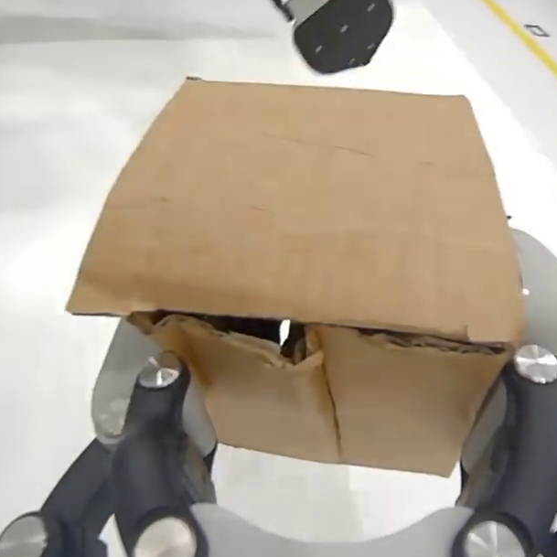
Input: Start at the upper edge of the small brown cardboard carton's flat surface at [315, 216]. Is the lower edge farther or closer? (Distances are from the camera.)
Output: Closer
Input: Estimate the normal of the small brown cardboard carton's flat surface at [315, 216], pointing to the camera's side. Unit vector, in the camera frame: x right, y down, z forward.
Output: x=-0.11, y=-0.57, z=-0.82
